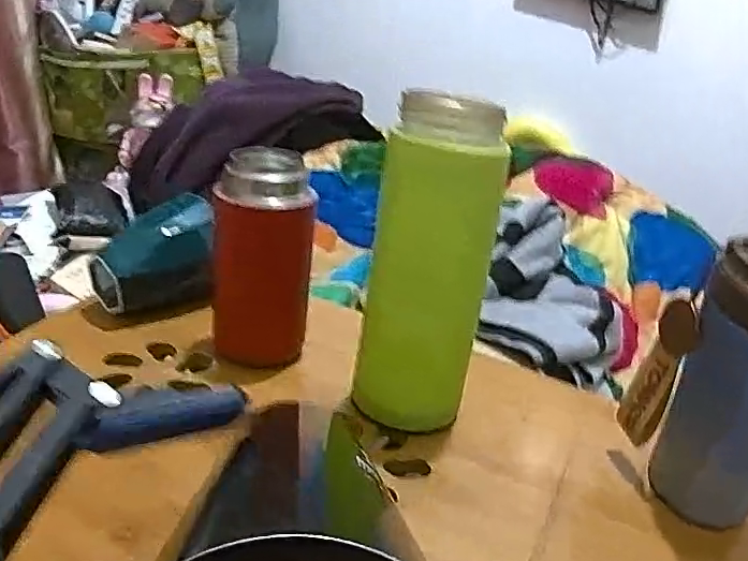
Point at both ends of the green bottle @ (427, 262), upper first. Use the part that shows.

(450, 94) and (399, 430)

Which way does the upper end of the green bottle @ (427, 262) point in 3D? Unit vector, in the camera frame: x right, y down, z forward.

(0.11, -0.91, -0.39)

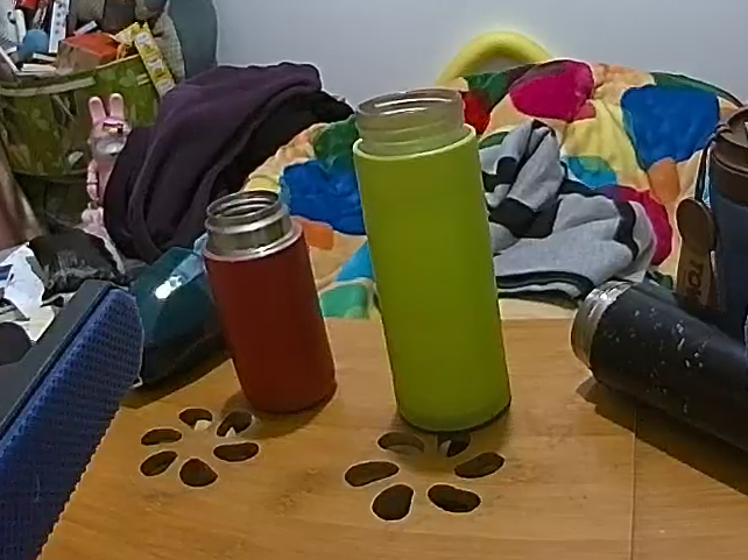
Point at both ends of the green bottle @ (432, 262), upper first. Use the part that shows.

(406, 92) and (460, 430)

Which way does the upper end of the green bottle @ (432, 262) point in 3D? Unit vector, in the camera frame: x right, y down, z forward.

(-0.17, -0.89, -0.42)

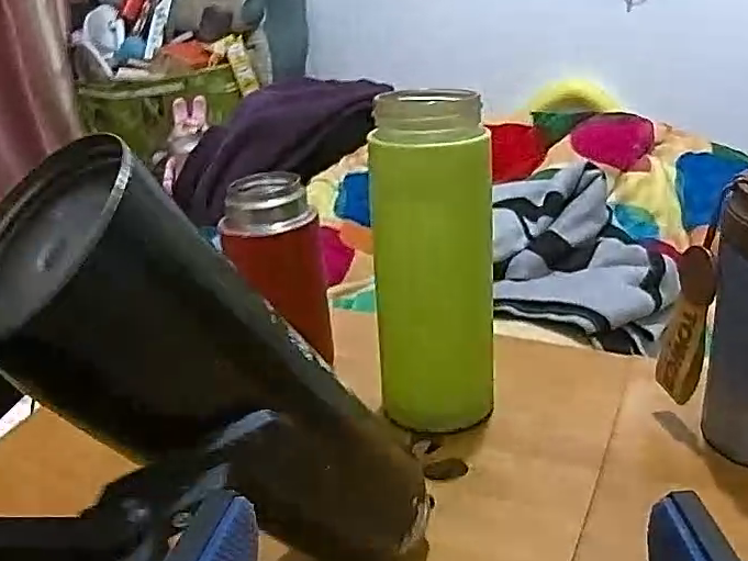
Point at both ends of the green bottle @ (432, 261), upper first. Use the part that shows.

(429, 90) and (435, 431)

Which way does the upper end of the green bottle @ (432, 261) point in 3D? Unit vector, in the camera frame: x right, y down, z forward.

(-0.05, -0.92, -0.39)

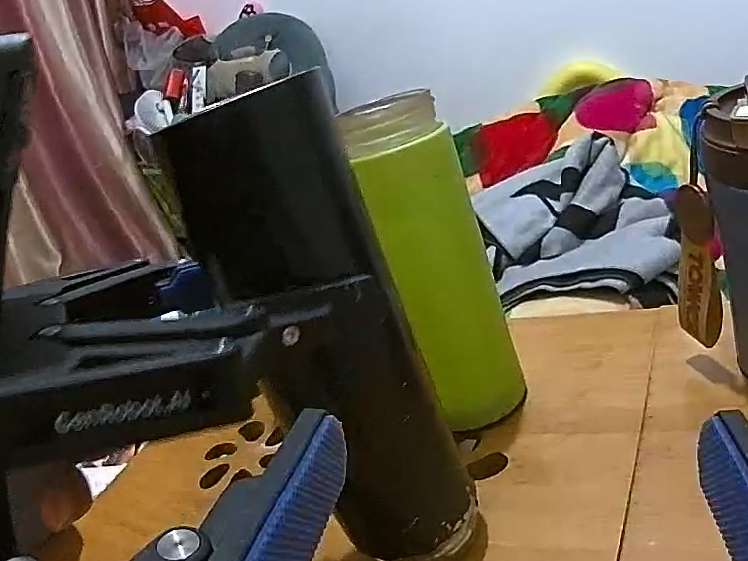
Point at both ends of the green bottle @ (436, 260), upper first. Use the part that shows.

(379, 99) and (496, 421)

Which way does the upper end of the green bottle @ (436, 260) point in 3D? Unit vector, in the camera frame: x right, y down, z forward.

(-0.36, -0.87, -0.34)

